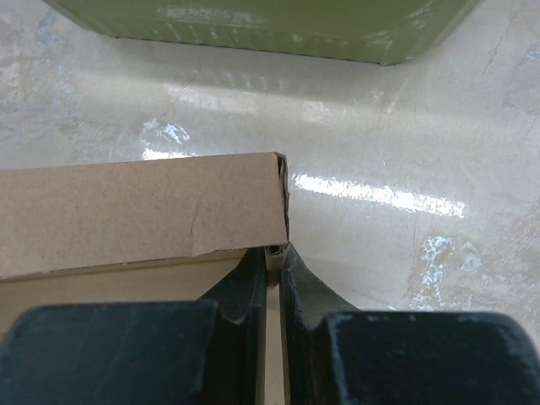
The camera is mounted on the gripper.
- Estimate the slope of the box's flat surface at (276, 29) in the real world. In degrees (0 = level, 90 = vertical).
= 84 deg
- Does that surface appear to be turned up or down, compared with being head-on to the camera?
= down
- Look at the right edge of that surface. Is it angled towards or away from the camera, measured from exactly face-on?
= towards the camera
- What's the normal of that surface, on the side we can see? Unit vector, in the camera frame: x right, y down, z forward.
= x=-0.14, y=0.99, z=0.09
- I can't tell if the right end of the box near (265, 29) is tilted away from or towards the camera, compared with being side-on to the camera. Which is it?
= towards the camera
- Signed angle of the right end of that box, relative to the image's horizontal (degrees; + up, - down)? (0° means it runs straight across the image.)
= -4
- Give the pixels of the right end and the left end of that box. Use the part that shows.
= (468, 43) and (49, 17)
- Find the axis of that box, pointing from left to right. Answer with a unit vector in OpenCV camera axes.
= x=0.97, y=0.15, z=-0.20
